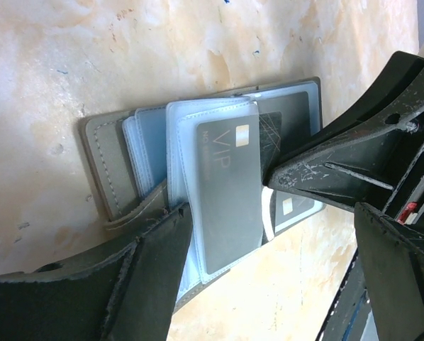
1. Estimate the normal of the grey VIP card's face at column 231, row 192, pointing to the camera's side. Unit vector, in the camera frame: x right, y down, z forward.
[0.61, 0.20, -0.76]
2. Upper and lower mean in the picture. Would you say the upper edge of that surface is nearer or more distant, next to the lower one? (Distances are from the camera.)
Nearer
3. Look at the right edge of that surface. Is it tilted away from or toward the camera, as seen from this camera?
Away
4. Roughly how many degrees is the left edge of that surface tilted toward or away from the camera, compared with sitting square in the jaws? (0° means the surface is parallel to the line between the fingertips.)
49 degrees toward
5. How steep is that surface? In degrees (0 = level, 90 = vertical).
6 degrees
